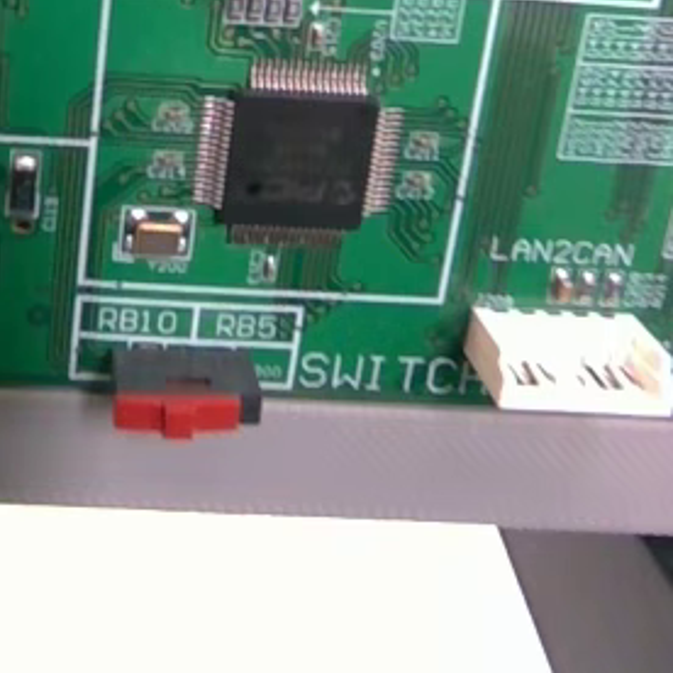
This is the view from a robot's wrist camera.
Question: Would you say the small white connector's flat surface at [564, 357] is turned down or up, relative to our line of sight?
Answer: up

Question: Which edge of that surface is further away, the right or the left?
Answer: right

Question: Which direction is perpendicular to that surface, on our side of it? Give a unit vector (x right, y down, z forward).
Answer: x=0.34, y=-0.35, z=-0.87

